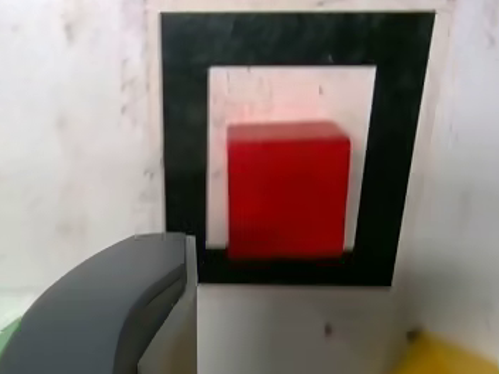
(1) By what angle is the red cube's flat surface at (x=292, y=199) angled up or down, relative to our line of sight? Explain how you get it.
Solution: Normal (right, down, forward): (0.04, 0.26, -0.97)
Result: 16° down
